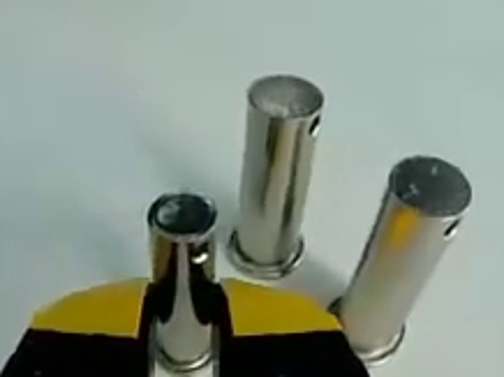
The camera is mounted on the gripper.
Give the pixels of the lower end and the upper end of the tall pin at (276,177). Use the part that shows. (258,279) and (289,74)
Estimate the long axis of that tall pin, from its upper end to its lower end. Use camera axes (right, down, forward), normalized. (-0.08, 0.72, 0.69)
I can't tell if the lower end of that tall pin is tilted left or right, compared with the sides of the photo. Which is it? left
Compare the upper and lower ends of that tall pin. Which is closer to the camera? upper
